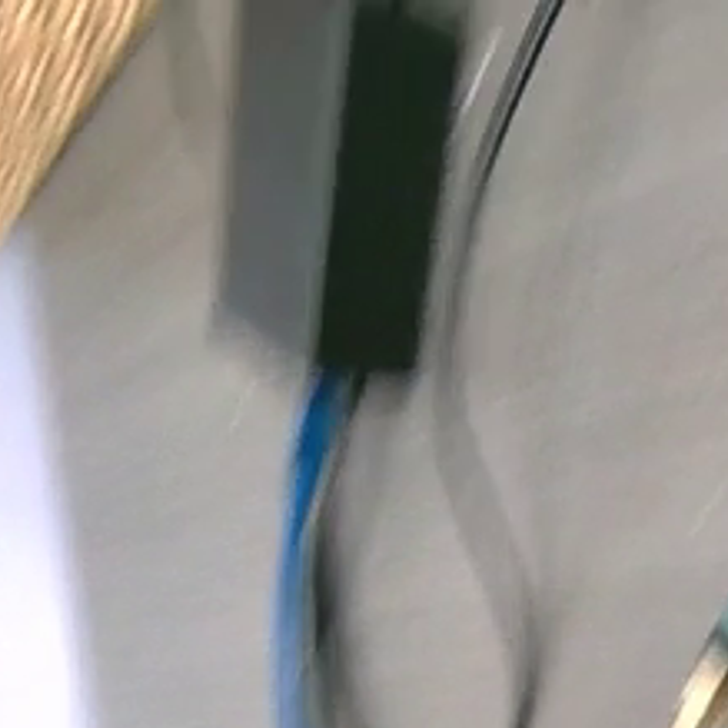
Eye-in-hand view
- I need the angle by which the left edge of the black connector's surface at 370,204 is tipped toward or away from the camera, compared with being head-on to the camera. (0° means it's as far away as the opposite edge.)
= 27° toward the camera
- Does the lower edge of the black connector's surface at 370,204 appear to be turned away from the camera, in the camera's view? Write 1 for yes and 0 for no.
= 1
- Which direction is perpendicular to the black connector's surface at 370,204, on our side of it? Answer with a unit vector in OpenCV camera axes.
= x=0.44, y=0.29, z=-0.85
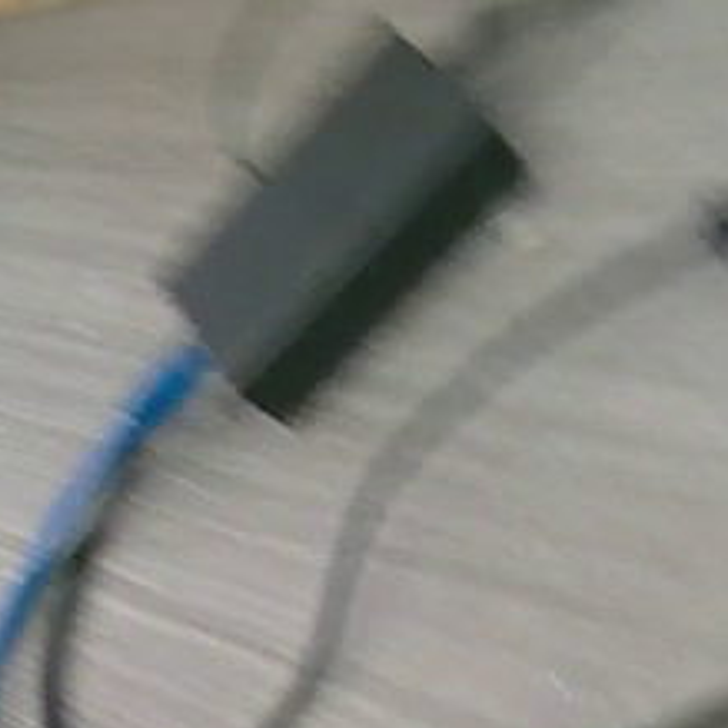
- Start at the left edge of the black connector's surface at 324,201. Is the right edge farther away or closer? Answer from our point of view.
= closer
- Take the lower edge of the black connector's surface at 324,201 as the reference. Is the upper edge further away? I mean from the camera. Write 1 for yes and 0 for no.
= 1
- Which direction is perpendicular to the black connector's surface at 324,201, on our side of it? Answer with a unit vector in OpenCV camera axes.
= x=-0.53, y=-0.43, z=-0.73
